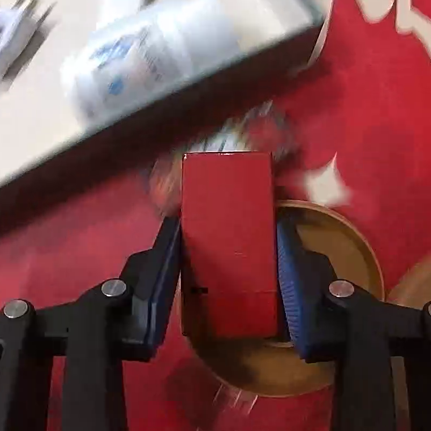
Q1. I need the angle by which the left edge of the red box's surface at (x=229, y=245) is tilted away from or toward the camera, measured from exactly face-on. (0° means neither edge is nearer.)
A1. Away from the camera by 3 degrees

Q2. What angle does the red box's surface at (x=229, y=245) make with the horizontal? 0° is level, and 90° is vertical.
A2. 2 degrees

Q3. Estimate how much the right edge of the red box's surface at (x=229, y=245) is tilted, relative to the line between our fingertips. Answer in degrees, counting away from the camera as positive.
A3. -3

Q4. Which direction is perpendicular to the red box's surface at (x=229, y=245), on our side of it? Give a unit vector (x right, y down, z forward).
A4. (-0.09, -0.09, -0.99)

